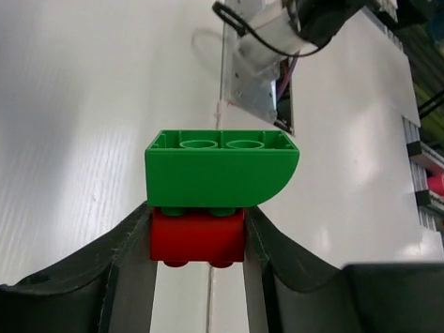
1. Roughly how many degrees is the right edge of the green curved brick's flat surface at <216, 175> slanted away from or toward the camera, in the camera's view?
1 degree away from the camera.
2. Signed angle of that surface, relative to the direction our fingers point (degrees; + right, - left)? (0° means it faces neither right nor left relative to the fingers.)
1
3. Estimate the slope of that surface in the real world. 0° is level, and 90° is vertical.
54 degrees.
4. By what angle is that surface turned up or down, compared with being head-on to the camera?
21 degrees down.
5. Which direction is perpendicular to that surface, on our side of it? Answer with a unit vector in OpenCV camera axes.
x=0.03, y=0.33, z=-0.94
